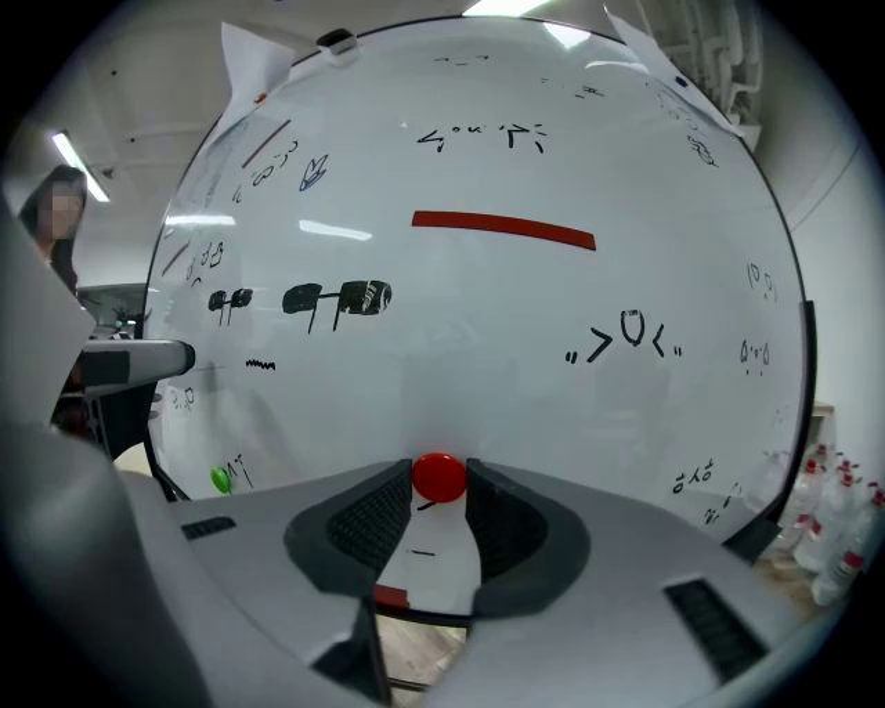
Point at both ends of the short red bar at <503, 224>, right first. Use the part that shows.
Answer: <596, 243> and <412, 218>
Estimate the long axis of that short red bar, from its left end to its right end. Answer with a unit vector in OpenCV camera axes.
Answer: x=0.98, y=0.15, z=-0.13
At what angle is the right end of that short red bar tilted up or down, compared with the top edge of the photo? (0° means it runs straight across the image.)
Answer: Down by 8°
